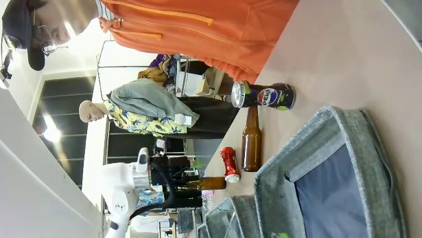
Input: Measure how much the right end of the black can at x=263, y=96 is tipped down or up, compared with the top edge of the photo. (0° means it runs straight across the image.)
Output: Down by 3 degrees.
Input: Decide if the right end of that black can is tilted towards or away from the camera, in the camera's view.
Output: Away from the camera.
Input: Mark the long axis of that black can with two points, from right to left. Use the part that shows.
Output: x=295, y=98 and x=231, y=95
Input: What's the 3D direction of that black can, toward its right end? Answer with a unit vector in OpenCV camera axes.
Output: [0.97, -0.02, 0.25]
